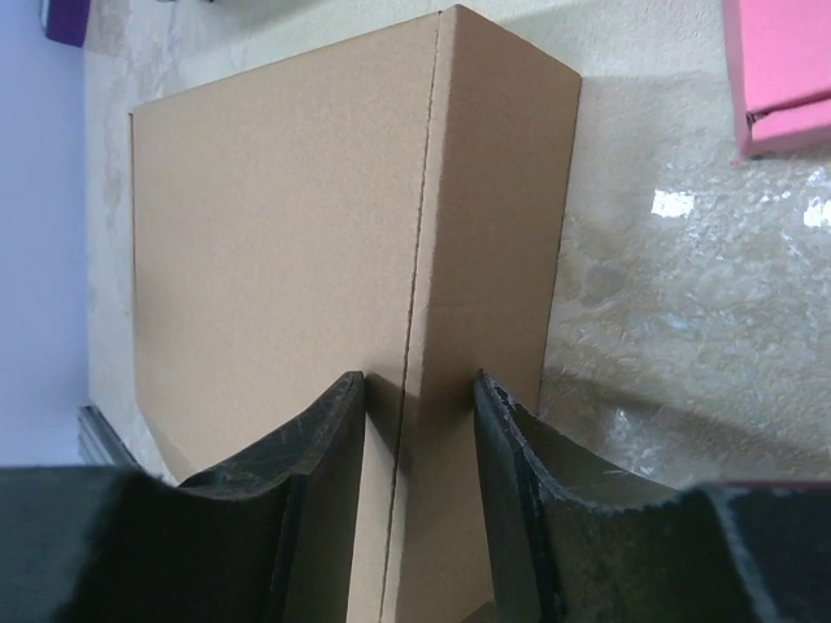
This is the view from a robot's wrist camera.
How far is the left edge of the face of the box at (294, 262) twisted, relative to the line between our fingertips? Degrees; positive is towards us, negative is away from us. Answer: -46
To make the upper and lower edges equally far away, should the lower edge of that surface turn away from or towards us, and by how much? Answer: 0 degrees
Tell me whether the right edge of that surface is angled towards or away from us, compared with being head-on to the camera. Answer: Towards us
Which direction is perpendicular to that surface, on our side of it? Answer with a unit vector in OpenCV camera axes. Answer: [-0.73, 0.05, -0.68]
